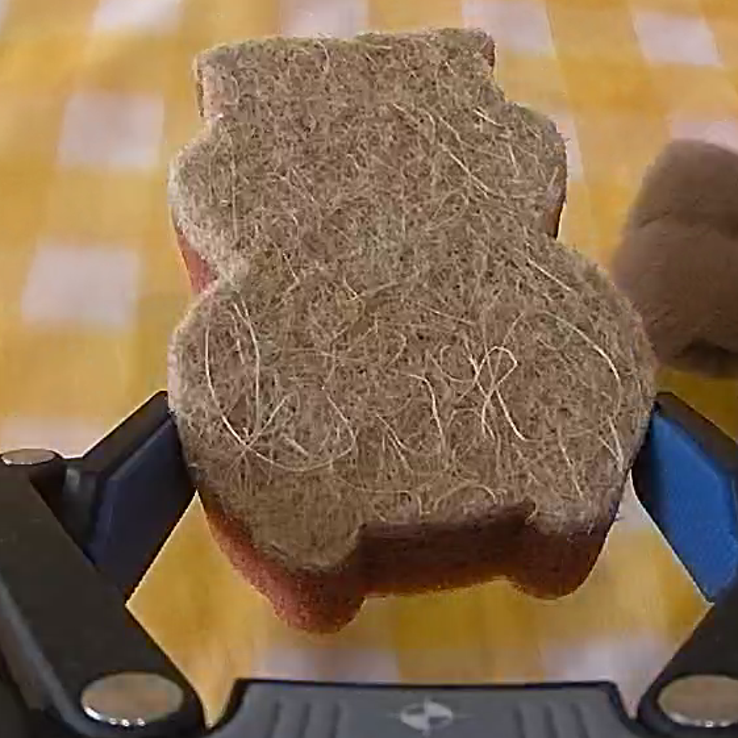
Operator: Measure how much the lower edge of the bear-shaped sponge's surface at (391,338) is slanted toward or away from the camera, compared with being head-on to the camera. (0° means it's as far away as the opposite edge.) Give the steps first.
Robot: Normal (right, down, forward): [-0.01, -0.40, -0.92]
Result: 25° toward.
